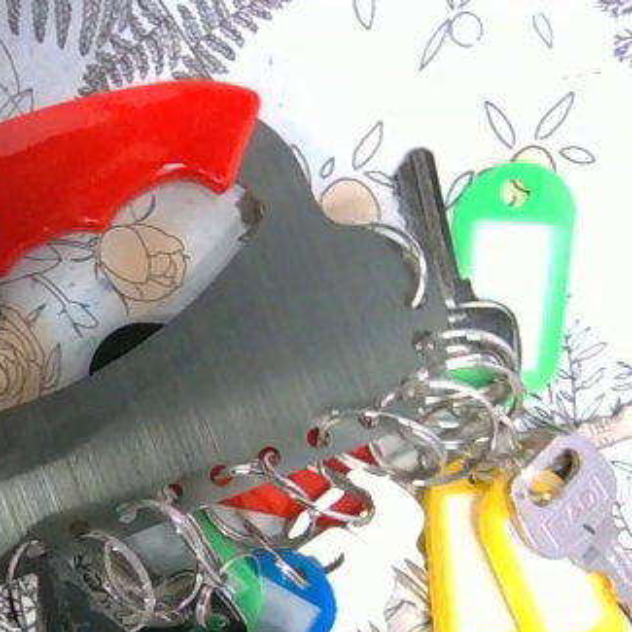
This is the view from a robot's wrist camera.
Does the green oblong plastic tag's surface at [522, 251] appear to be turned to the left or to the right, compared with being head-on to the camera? right
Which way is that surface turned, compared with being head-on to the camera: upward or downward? up
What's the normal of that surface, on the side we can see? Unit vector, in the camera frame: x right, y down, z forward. [0.29, -0.13, -0.95]
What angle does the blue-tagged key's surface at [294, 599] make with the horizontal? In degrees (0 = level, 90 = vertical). 9 degrees
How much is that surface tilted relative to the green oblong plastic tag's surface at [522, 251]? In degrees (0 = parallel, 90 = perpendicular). 10 degrees
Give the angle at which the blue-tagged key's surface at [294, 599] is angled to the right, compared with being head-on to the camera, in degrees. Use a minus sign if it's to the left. 19
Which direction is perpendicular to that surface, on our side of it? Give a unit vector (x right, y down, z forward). [0.34, -0.29, -0.90]
